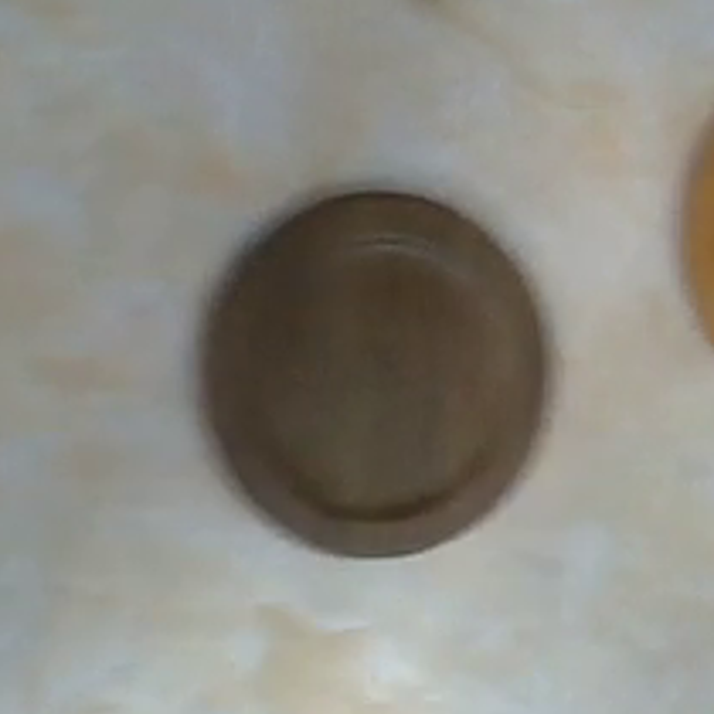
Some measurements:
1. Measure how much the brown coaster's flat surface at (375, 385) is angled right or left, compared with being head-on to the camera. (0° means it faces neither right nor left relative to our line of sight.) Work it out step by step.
Normal (right, down, forward): x=0.26, y=0.08, z=-0.96
Result: right by 16°
